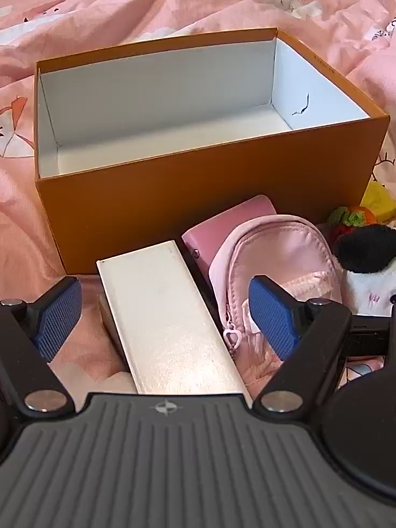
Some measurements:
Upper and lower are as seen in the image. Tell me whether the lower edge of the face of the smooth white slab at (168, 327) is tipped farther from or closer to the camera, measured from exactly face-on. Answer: Closer
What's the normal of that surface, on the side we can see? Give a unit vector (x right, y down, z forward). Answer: x=0.00, y=-0.58, z=-0.81
